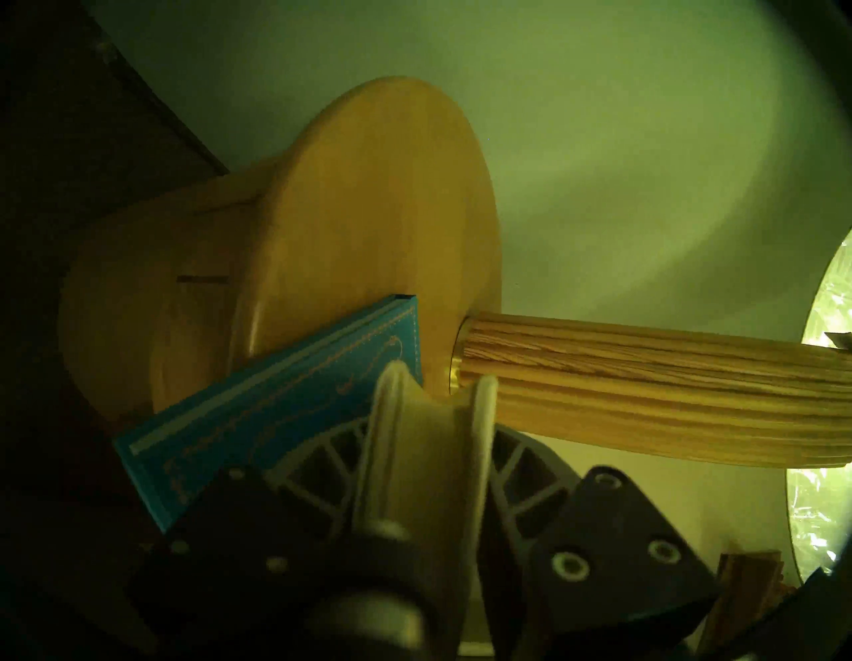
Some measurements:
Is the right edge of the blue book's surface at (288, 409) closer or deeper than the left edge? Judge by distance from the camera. deeper
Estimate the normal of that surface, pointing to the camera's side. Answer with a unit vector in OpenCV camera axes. [0.91, 0.07, -0.41]
